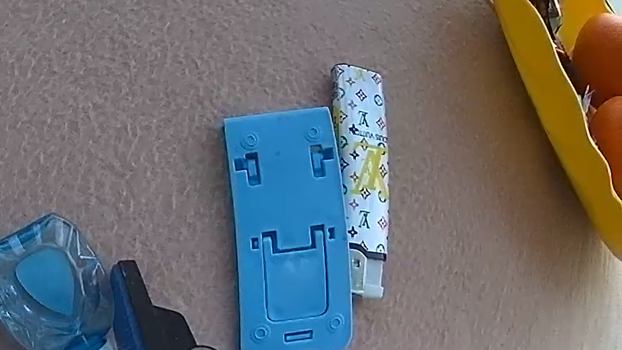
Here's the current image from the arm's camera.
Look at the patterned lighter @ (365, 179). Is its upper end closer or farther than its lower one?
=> Farther
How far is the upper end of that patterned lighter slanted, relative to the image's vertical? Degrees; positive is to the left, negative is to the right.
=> 4
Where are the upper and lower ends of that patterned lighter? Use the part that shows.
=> (350, 62) and (366, 298)
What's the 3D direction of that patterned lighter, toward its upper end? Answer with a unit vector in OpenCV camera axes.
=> [-0.05, -0.96, 0.26]
